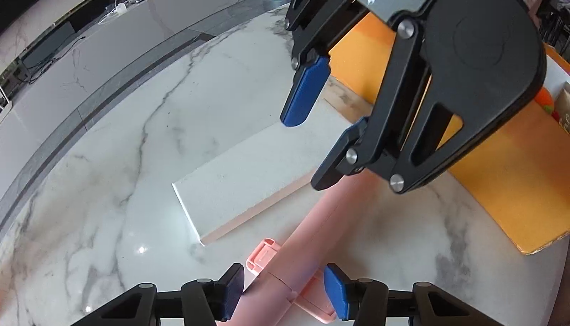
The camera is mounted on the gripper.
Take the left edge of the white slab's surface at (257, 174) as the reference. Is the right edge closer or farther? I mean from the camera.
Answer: Closer.
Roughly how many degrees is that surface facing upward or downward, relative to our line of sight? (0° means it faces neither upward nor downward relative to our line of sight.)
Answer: 31° up.
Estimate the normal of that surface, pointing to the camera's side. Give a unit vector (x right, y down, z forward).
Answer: (-0.07, -0.54, -0.84)
